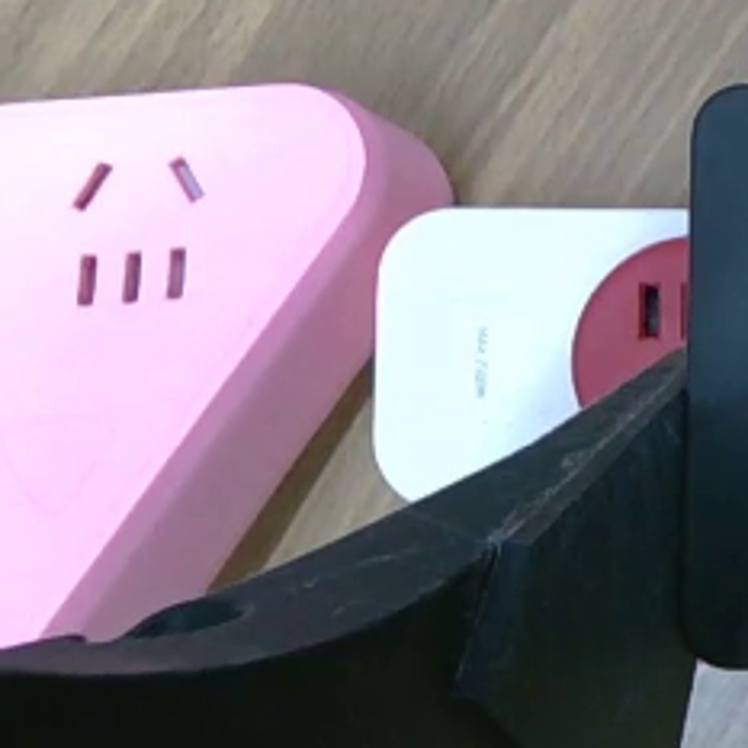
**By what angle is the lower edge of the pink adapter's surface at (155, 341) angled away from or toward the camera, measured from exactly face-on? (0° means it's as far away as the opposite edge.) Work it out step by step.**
Normal (right, down, forward): (-0.42, -0.09, -0.90)
Result: 8 degrees toward the camera.

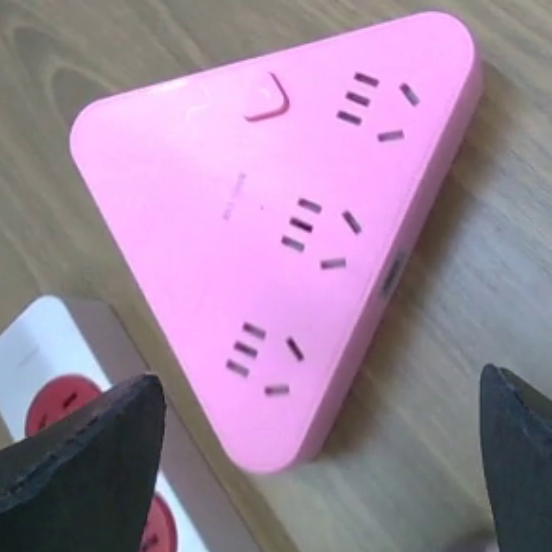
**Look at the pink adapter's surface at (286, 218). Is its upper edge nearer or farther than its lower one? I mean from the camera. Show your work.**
Normal (right, down, forward): (-0.33, -0.07, -0.94)
Result: Farther.

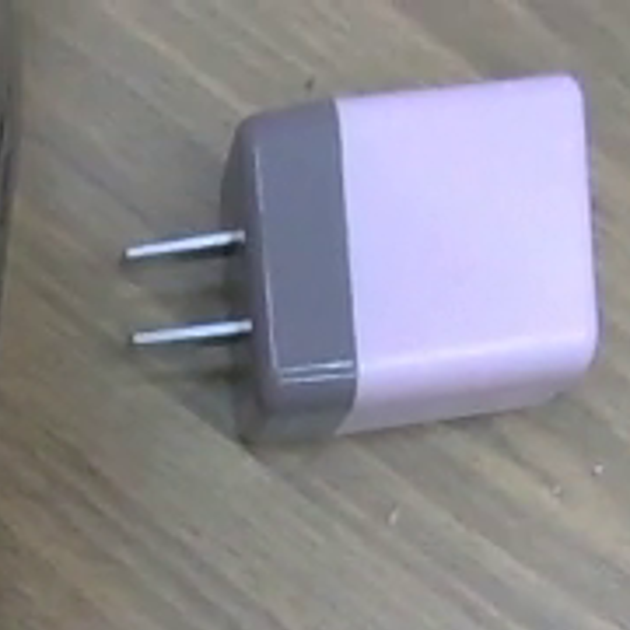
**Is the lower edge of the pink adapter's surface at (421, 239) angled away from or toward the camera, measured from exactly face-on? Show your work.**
Normal (right, down, forward): (0.16, -0.28, -0.95)
Result: Toward the camera.

